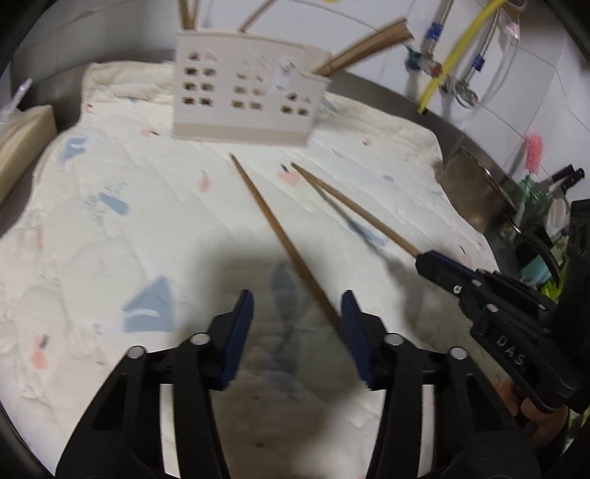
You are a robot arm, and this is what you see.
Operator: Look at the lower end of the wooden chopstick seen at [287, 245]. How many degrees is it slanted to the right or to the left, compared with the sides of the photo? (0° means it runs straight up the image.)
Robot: 32° to the right
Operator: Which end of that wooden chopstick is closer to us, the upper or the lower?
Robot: The lower end
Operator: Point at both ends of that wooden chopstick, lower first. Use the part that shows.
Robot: [345, 335] and [231, 153]
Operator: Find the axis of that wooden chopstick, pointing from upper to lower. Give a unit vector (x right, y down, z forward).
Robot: (0.50, 0.76, -0.41)
